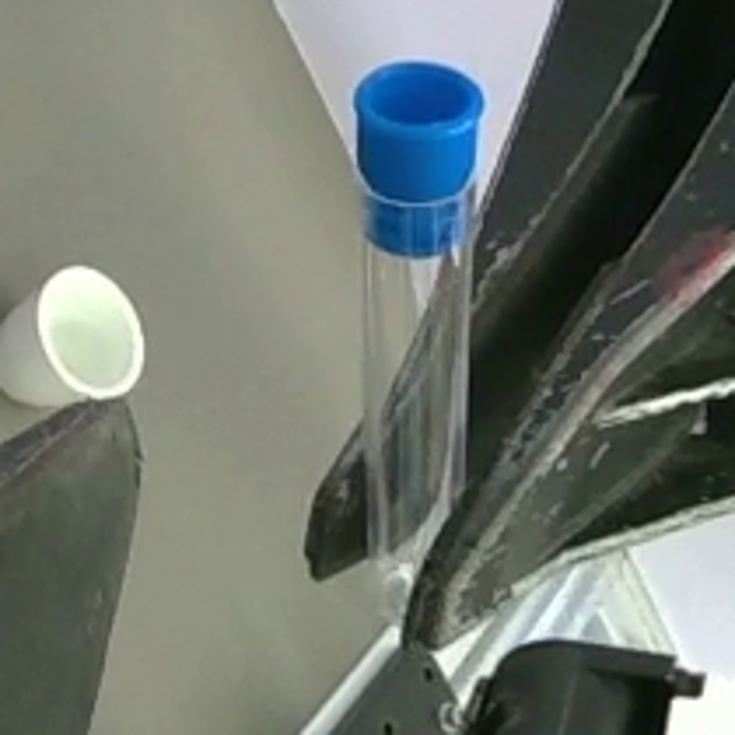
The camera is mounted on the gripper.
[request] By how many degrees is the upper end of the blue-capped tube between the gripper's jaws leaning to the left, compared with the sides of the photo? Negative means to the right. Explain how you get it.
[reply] Ends: upper (x=421, y=63); lower (x=405, y=617)
Result: -2
